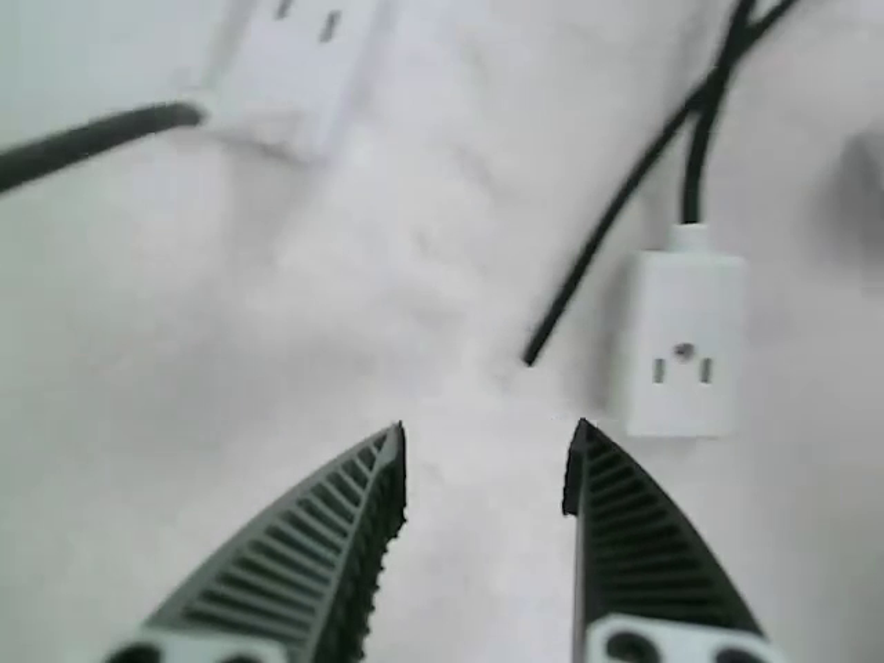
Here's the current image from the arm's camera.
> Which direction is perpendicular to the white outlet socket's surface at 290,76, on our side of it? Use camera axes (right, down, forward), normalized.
x=0.00, y=0.35, z=-0.94
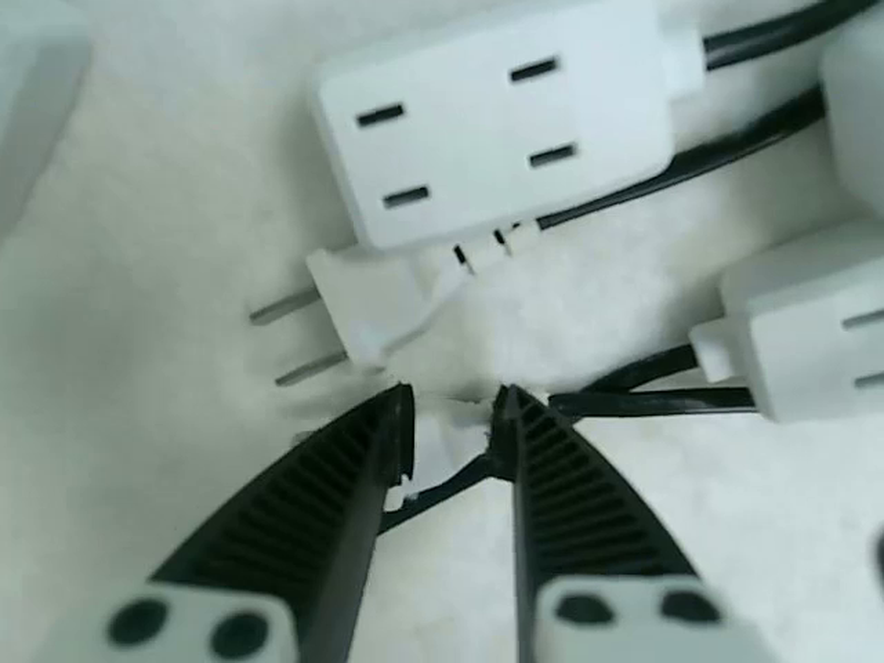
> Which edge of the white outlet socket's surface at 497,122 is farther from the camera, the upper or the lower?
Lower.
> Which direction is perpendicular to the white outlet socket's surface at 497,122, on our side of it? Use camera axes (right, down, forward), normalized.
x=-0.02, y=0.52, z=-0.85
